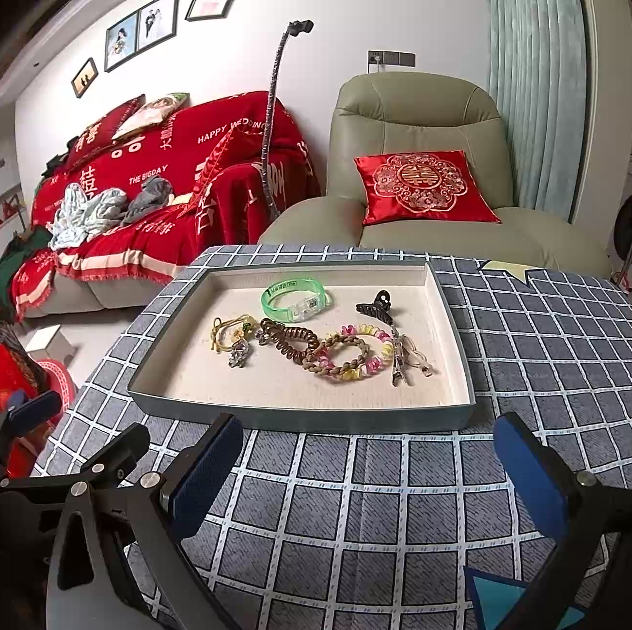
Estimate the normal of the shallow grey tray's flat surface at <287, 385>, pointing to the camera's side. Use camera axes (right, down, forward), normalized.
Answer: (-0.10, -0.79, -0.61)
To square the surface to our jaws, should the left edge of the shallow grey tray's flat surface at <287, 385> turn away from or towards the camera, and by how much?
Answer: 0°
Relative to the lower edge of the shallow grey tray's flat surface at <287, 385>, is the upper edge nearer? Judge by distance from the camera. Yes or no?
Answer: no
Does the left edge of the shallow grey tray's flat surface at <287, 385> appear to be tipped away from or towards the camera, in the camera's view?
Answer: away
